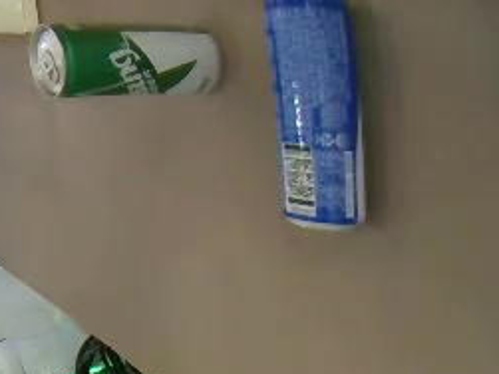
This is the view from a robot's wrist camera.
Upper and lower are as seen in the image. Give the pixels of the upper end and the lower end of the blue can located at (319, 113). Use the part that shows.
(304, 0) and (325, 228)

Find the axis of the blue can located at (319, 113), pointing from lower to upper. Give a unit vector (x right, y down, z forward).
[-0.02, -0.99, -0.13]

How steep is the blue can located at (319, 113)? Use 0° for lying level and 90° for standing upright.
0°

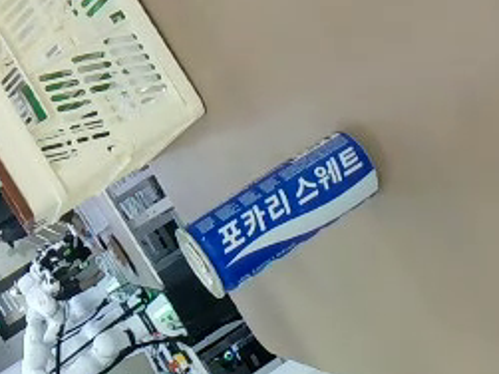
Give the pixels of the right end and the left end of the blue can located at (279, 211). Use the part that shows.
(367, 155) and (192, 268)

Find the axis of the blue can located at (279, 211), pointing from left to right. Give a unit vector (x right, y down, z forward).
[0.81, -0.52, 0.27]

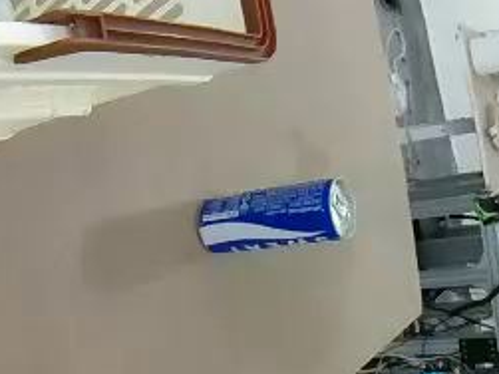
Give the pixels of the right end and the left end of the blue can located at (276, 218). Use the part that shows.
(353, 206) and (199, 231)

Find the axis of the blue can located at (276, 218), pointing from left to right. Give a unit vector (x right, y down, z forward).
[0.88, -0.17, -0.45]

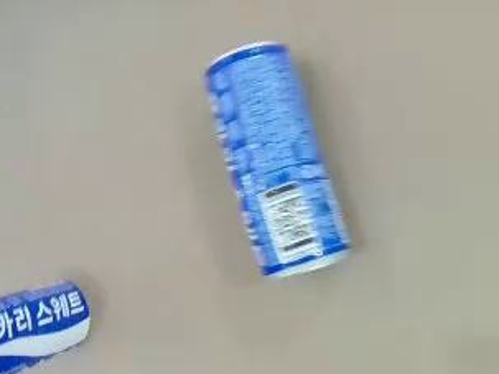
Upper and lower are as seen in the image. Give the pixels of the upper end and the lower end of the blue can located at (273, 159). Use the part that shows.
(244, 46) and (306, 272)

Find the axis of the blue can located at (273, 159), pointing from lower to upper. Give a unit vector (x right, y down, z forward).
[-0.29, -0.94, 0.16]

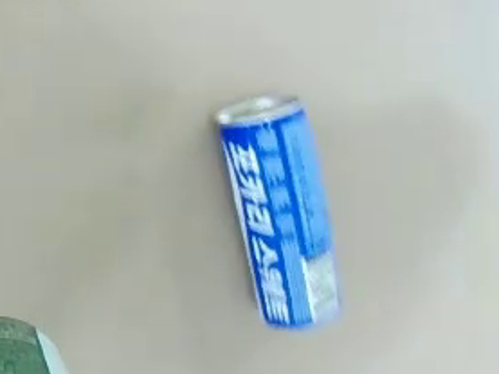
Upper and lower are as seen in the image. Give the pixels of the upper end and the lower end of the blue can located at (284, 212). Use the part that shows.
(256, 97) and (304, 328)

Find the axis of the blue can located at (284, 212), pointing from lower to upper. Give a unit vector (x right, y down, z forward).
[-0.21, -0.94, -0.28]

